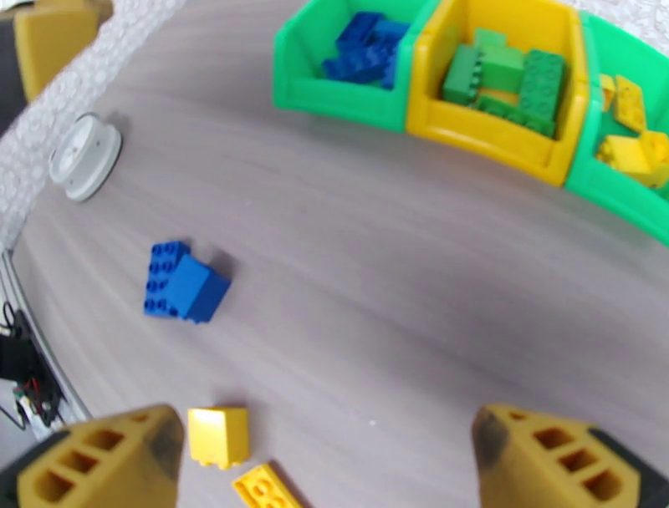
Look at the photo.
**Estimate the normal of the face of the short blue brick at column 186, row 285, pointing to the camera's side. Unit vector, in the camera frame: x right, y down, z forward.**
[-0.25, -0.29, -0.92]

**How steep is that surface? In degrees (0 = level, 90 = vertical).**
2°

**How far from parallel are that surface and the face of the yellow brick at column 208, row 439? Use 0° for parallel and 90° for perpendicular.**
1°

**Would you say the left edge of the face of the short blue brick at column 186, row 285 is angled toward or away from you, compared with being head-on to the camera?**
away

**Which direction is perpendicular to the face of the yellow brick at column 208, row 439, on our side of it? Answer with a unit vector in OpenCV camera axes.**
[-0.24, -0.31, -0.92]

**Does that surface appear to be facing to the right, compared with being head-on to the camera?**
no

